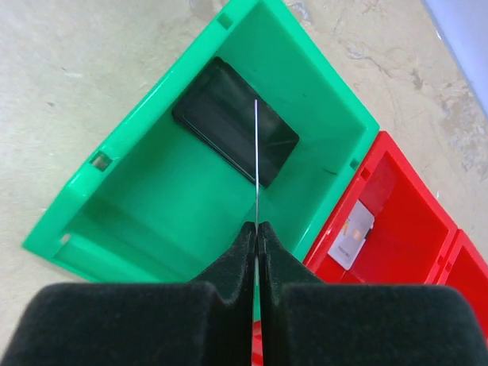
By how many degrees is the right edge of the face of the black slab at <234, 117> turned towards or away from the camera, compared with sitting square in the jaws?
away by 28°
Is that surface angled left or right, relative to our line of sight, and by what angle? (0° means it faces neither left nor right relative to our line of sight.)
right by 24°
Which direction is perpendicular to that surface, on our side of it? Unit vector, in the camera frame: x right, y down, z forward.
(0.43, 0.04, -0.90)
